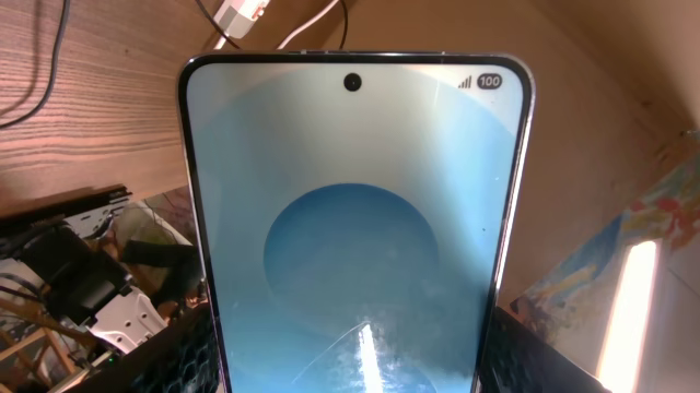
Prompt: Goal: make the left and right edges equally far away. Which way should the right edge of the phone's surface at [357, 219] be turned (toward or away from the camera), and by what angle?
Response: Turn it away from the camera by 1 deg

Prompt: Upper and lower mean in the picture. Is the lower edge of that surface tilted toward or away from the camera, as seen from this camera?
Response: Away from the camera

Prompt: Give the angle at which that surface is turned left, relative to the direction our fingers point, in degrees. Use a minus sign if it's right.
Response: 1

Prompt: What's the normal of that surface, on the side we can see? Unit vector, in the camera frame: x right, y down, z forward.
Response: x=-0.03, y=0.32, z=-0.95

